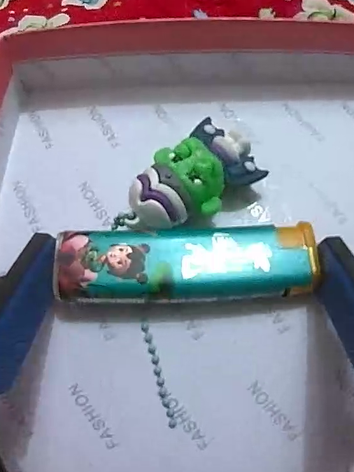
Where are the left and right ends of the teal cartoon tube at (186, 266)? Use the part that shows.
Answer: (54, 267) and (319, 256)
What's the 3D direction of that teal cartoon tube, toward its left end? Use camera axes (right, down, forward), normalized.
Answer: [-1.00, 0.03, -0.02]
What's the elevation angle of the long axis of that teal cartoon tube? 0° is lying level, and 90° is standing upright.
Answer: 1°
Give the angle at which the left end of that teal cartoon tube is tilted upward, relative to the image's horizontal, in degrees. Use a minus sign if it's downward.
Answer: -2
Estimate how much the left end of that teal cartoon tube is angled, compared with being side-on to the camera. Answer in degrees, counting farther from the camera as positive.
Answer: -3
